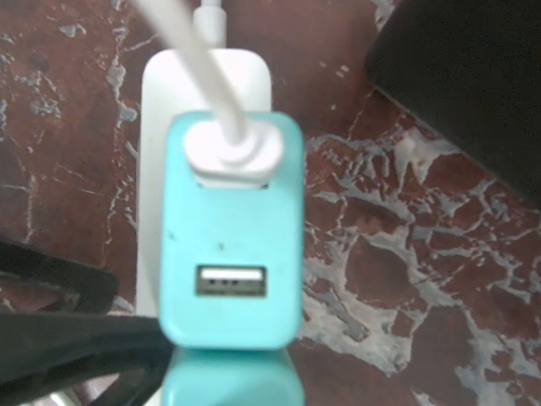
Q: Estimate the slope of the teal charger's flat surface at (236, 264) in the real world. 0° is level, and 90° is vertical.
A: 1°.
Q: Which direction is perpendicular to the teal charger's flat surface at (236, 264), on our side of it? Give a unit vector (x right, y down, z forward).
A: (0.10, -0.10, -0.99)
